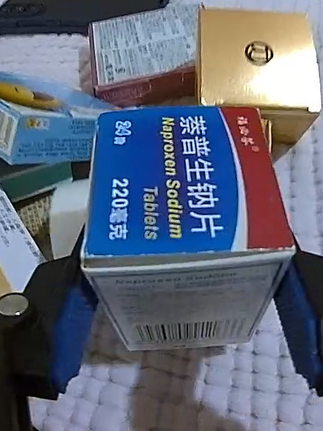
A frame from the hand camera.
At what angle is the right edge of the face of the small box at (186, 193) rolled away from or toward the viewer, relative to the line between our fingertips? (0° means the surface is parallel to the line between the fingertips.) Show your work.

Normal (right, down, forward): [-0.01, -0.54, -0.84]
Line between the fingertips: [1.00, 0.01, -0.06]
Result: 2 degrees away.

